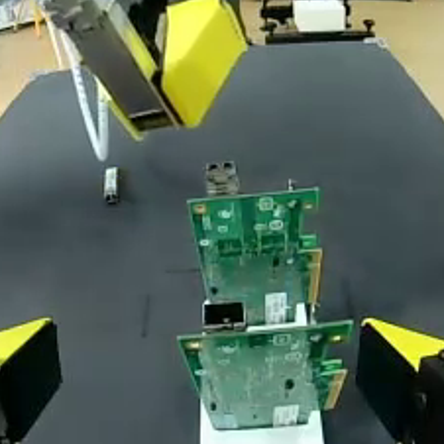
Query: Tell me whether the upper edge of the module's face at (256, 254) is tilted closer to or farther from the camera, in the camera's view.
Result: Closer
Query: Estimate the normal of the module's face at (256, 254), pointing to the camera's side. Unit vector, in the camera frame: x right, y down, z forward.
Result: [0.01, 0.68, -0.73]
